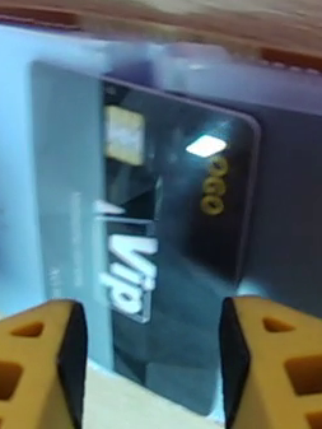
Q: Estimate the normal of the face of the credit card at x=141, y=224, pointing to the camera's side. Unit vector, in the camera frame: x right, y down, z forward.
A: x=-0.53, y=0.41, z=-0.74
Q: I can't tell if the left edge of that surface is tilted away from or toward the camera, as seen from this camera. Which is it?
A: away from the camera
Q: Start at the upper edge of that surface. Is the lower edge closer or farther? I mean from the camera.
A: farther
